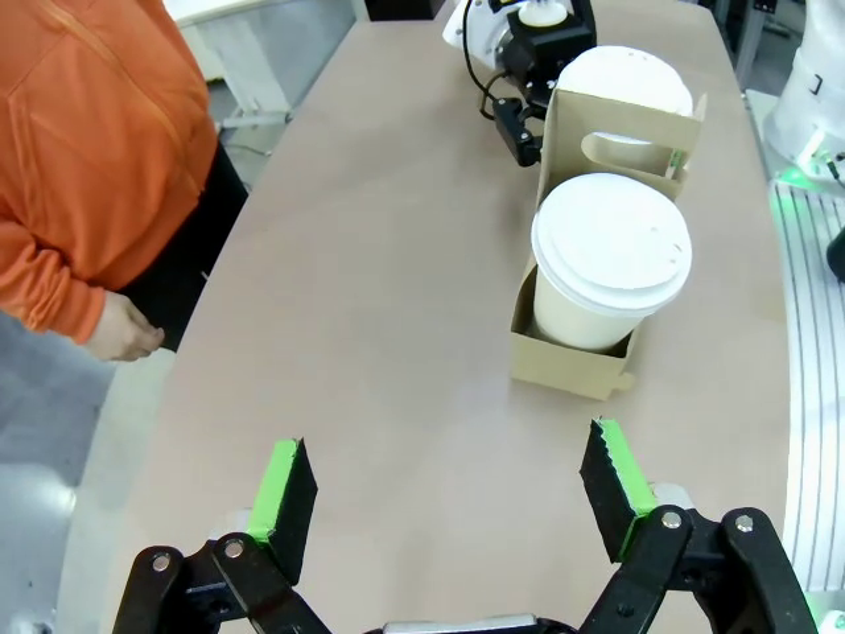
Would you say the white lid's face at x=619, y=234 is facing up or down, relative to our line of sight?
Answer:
Up
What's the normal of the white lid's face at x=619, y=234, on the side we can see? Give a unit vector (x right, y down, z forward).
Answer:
(-0.15, -0.44, -0.89)
